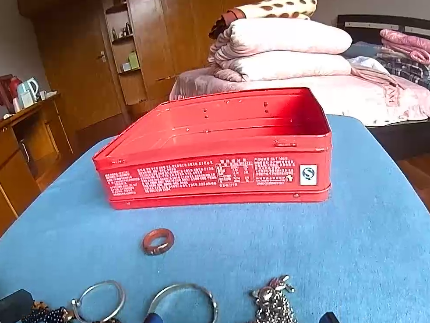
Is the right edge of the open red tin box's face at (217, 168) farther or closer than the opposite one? closer
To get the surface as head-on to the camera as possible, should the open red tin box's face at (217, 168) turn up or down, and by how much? turn it 28° up
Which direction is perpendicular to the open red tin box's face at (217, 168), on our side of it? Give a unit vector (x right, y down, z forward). x=-0.21, y=0.43, z=-0.88
